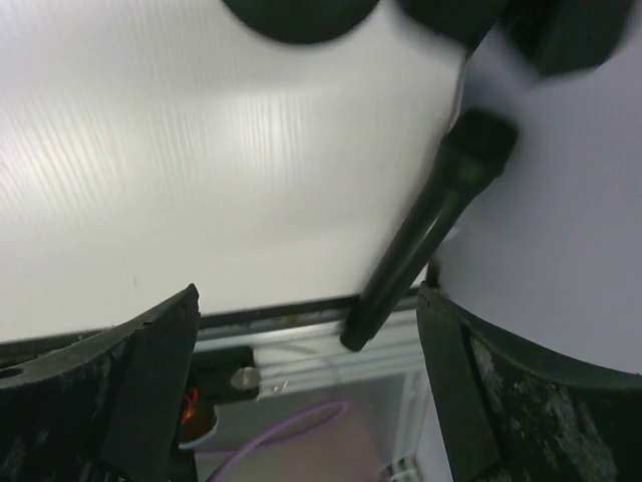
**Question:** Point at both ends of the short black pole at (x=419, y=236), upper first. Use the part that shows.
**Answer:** (x=498, y=115) and (x=347, y=348)

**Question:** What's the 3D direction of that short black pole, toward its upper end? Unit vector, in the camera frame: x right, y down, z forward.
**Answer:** [0.37, -0.76, -0.53]

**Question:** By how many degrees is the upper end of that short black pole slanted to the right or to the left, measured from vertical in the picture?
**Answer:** right by 33°

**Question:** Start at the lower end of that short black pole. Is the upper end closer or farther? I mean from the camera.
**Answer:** closer

